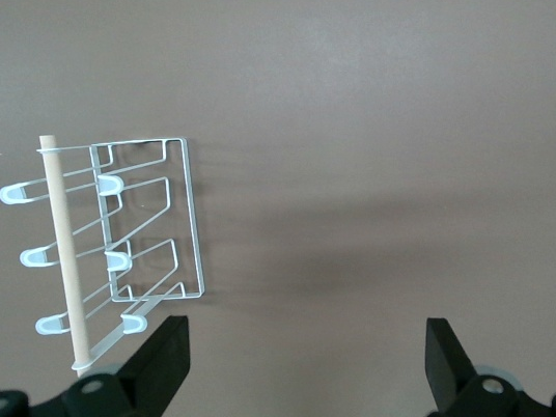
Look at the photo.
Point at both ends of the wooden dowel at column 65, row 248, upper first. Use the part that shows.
column 47, row 135 and column 84, row 363
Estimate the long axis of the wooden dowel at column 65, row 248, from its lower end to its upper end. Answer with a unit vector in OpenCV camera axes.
(-0.09, -0.97, -0.22)
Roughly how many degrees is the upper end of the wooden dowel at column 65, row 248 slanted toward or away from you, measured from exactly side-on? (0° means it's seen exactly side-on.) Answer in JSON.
{"direction": "toward", "degrees": 15}
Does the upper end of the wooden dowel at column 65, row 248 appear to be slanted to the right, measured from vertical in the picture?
nope
